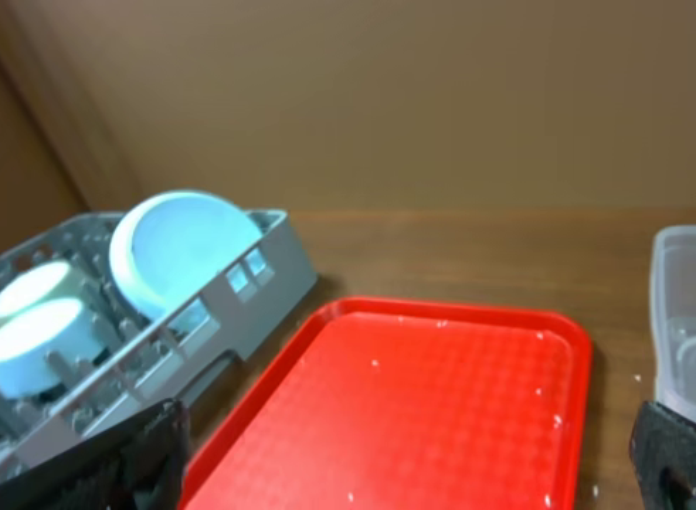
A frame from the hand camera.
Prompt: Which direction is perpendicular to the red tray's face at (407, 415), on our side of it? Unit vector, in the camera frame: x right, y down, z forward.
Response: x=-0.29, y=-0.83, z=-0.48

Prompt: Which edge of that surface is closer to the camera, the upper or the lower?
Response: Lower

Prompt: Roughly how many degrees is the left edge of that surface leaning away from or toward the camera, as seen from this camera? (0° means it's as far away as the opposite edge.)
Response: 17° away

